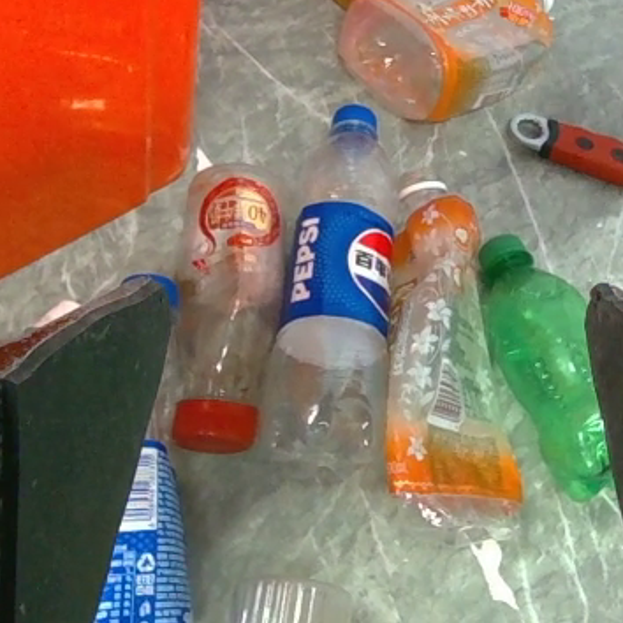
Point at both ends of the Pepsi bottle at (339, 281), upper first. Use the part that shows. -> (355, 104) and (322, 467)
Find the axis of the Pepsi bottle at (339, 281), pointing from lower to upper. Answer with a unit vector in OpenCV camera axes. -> (0.09, -0.84, 0.53)
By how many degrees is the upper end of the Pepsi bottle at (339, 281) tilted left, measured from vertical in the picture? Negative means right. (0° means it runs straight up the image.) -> -5
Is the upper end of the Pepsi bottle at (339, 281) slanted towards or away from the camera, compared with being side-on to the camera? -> Away.
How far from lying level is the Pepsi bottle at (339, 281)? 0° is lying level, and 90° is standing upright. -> 4 deg.
